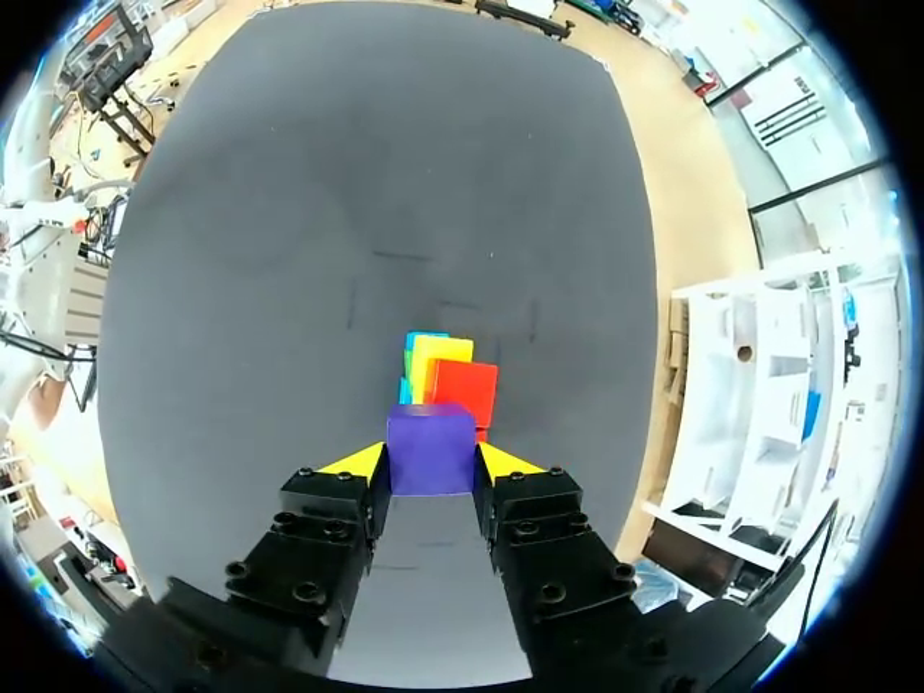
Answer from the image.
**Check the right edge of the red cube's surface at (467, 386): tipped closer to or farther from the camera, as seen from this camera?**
Farther.

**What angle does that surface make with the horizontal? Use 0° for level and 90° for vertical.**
3 degrees.

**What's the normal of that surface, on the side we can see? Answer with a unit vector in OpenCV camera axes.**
x=0.20, y=0.00, z=-0.98

